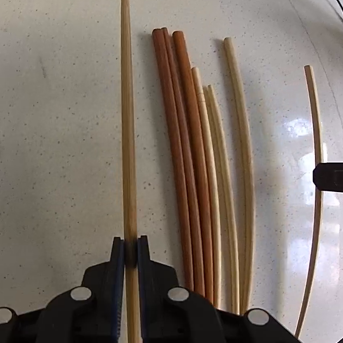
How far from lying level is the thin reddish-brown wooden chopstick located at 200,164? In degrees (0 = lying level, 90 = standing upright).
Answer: 1 degree.
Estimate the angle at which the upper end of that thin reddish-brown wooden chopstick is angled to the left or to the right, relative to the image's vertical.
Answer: Left by 7 degrees.
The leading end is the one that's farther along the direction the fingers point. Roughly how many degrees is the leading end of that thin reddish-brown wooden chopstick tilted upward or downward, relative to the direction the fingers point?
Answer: Up by 75 degrees.
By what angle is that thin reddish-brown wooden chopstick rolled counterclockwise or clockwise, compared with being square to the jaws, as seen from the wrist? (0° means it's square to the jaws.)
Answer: CCW by 7 degrees.
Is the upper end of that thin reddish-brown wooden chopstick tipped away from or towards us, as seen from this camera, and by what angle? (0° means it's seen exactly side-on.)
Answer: Away by 4 degrees.
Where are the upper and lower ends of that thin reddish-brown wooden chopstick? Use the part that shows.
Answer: 177,31 and 209,300
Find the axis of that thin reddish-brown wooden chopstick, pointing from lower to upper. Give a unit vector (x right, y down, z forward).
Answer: (-0.11, -0.99, 0.03)
